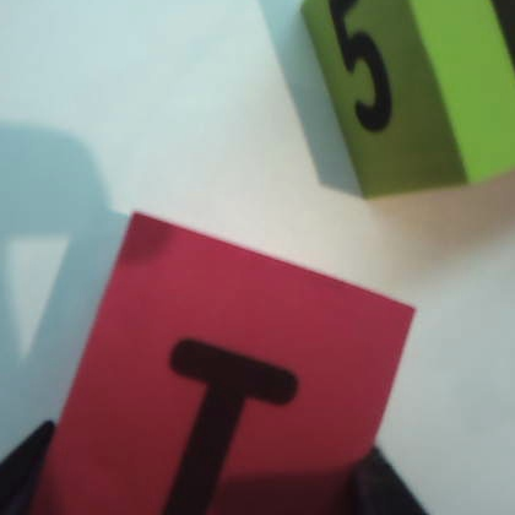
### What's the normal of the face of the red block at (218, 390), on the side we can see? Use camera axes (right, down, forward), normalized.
[0.12, 0.03, -0.99]

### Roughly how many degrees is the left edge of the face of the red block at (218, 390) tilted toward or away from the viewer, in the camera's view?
3° toward

